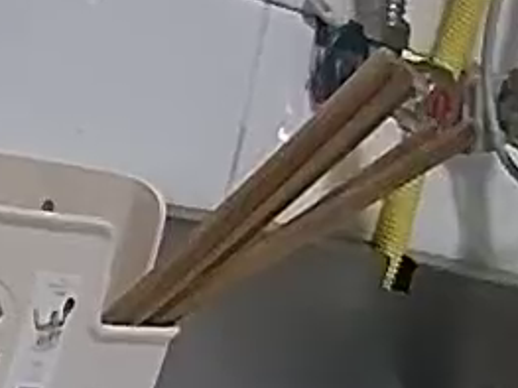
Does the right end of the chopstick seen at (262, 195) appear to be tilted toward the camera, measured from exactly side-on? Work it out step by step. Ends: right (405, 60); left (113, 328)
Axis, left to right (right, down, forward): x=0.73, y=-0.62, z=-0.28
Result: Yes.
